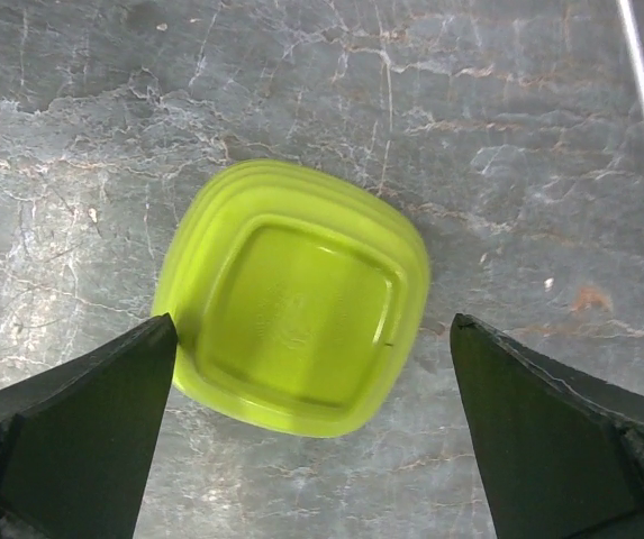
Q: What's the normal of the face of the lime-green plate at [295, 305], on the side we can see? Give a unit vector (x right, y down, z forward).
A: x=0.14, y=0.09, z=-0.99
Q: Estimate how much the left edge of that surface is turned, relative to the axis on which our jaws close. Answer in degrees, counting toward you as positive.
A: 7
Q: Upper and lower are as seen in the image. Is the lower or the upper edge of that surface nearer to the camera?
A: The upper edge.
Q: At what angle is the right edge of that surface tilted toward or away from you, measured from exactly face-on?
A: Away from me by 5 degrees.
